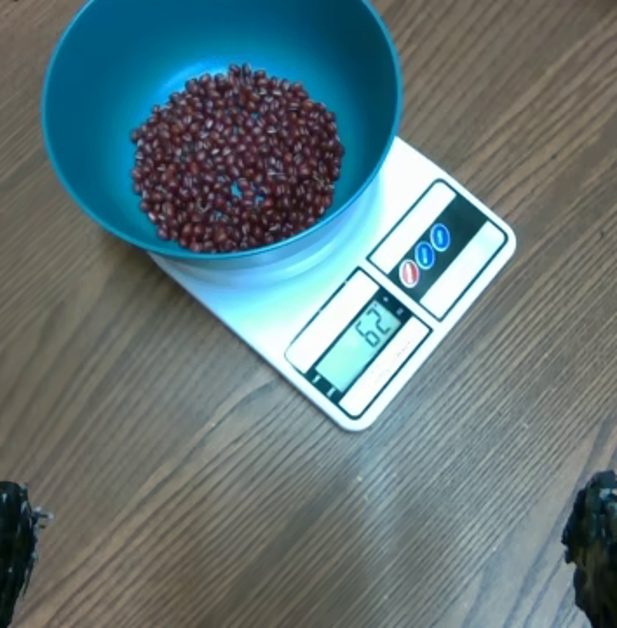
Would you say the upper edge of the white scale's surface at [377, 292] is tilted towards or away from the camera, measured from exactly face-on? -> Away
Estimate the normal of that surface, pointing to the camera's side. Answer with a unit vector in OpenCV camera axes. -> (0.05, -0.18, -0.98)
